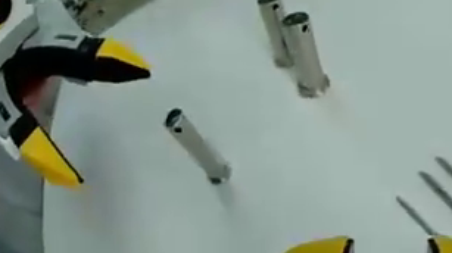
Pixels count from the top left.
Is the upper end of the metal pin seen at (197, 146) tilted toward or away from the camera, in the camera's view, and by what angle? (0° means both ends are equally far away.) toward by 43 deg
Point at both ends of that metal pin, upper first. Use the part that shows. (168, 112) and (227, 178)
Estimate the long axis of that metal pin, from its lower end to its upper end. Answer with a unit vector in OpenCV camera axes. x=-0.44, y=-0.58, z=-0.69
